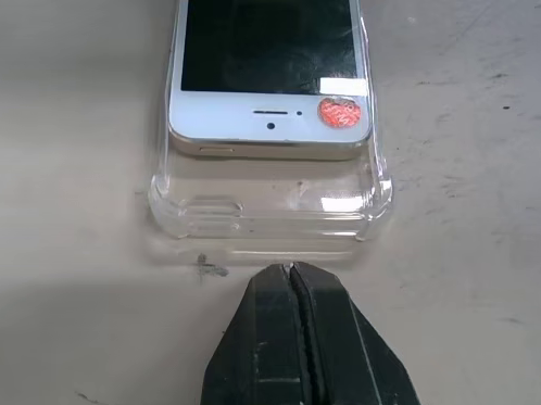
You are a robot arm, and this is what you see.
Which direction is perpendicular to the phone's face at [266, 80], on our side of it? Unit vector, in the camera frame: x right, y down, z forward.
x=0.07, y=-0.51, z=-0.86
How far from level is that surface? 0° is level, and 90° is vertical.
2°
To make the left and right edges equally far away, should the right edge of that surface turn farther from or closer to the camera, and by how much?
turn it 4° closer to the camera
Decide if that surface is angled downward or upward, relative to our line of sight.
up
